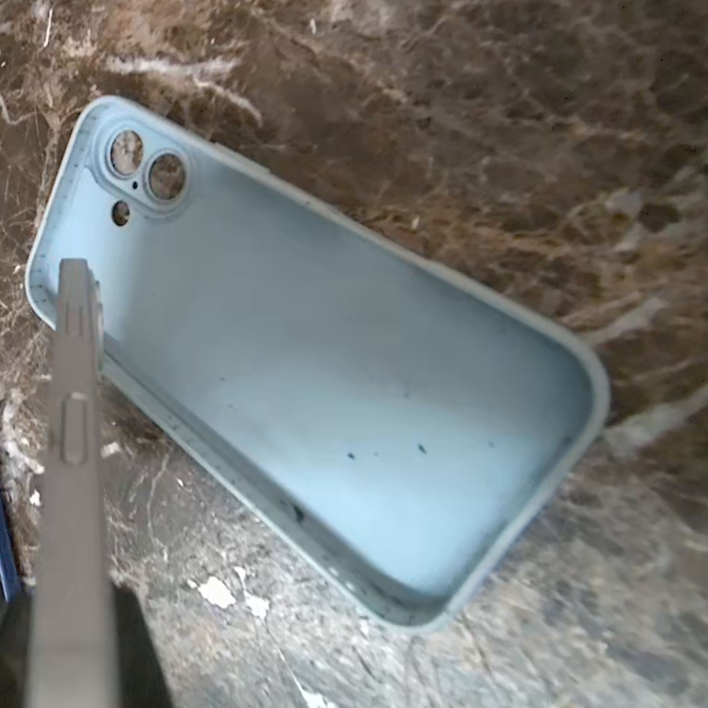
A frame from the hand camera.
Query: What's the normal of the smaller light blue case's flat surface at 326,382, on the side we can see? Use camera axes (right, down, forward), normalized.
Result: (-0.28, 0.07, -0.96)
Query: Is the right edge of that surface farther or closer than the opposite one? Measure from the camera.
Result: closer
